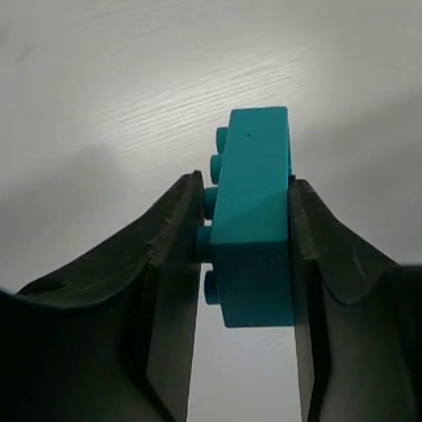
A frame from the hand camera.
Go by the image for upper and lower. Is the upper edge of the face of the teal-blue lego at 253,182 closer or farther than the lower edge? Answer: farther
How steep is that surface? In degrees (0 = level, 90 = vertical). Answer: 61°
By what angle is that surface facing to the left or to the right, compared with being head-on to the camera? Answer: to the left by 7°
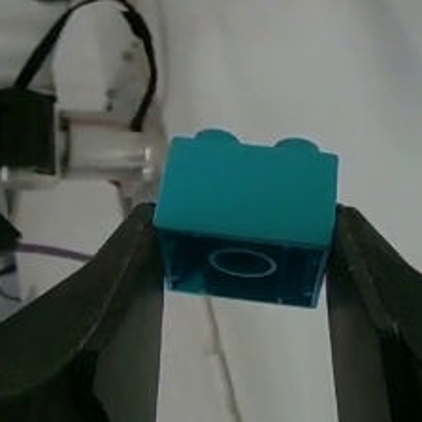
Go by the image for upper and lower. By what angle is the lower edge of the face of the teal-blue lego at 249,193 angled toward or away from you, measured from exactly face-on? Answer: toward me by 32°
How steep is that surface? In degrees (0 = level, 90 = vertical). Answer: 68°
